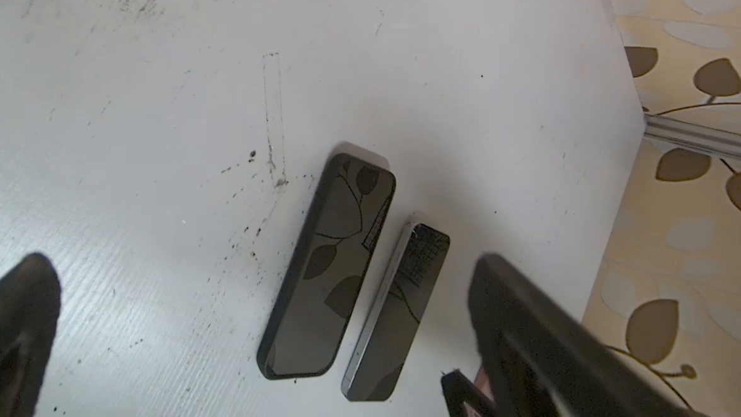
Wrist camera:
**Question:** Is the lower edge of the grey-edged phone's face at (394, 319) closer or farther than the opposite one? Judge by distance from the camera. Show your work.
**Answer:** Normal (right, down, forward): x=0.70, y=0.40, z=-0.59
Result: Farther.

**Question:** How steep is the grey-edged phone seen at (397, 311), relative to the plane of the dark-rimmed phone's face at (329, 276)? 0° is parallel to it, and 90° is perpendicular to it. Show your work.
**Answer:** Ends: lower (358, 408); upper (432, 225)
Axis, upper to lower (right, down, forward): x=-0.45, y=0.89, z=0.06
Other normal: x=0.73, y=0.38, z=-0.57
Result: 1 degree.

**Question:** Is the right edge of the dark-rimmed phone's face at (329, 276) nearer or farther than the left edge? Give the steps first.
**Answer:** Normal (right, down, forward): x=0.73, y=0.38, z=-0.57
Result: Farther.

